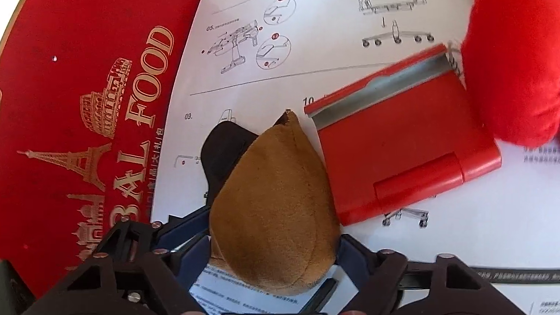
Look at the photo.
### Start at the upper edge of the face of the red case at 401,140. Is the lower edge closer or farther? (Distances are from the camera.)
closer

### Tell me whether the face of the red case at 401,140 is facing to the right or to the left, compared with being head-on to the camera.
to the left

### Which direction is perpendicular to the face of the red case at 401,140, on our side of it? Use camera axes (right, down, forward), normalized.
(-0.53, -0.28, -0.80)

